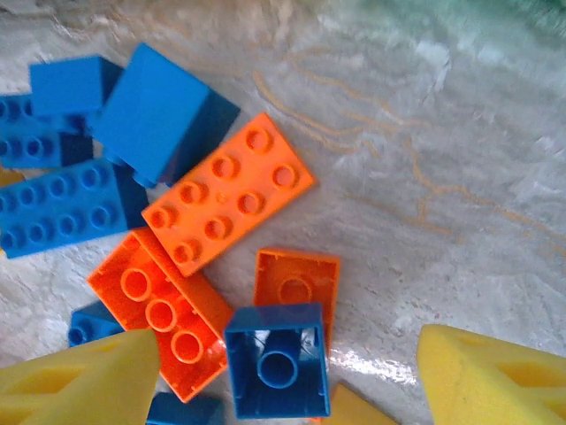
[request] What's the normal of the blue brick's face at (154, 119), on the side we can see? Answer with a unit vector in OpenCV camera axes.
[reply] (-0.21, 0.08, -0.97)
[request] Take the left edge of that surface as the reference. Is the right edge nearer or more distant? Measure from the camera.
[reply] nearer
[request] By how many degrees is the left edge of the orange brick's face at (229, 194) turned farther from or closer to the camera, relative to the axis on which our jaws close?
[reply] 11 degrees farther from the camera
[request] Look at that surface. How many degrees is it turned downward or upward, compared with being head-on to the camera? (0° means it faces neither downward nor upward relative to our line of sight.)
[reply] 2 degrees downward
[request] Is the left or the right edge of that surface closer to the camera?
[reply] the right edge
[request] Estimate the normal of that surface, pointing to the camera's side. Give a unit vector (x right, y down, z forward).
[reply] (-0.20, 0.09, -0.98)
